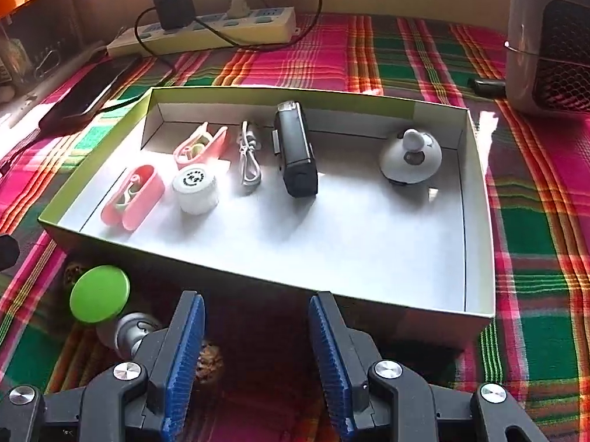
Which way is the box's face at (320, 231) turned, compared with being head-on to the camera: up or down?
Up

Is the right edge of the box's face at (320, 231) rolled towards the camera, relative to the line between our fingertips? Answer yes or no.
Yes

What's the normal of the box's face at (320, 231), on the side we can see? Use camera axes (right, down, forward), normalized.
(-0.07, -0.62, -0.78)

